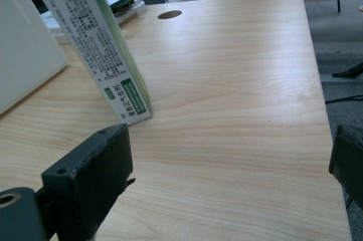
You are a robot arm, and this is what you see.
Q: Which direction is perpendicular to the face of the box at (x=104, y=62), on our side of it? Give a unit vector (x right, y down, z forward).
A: [0.28, 0.58, -0.77]
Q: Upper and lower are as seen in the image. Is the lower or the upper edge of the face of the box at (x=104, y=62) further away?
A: the lower edge
